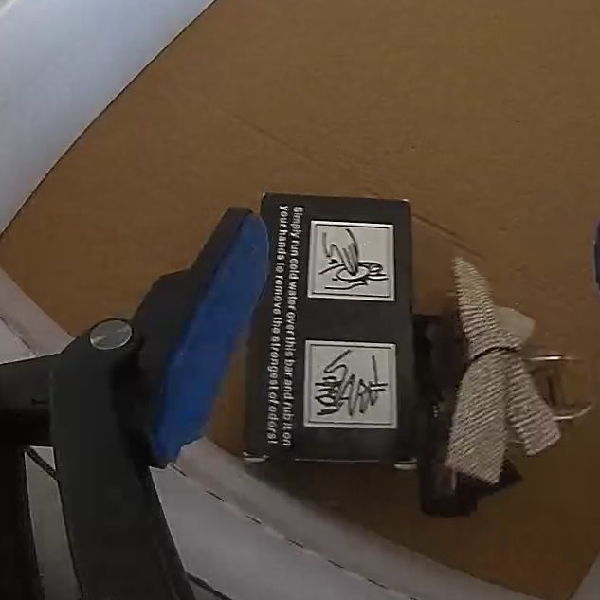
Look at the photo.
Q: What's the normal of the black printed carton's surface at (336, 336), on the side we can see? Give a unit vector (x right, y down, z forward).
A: [-0.10, -0.27, -0.96]
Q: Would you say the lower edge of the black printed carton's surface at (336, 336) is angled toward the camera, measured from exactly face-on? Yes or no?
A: Yes
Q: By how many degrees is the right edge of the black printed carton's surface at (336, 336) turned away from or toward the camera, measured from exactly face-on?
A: 3 degrees toward
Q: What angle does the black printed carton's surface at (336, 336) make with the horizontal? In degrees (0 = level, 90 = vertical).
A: 3 degrees
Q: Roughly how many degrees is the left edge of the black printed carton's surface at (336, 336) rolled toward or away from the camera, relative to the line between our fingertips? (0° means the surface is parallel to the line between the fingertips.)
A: 4 degrees toward
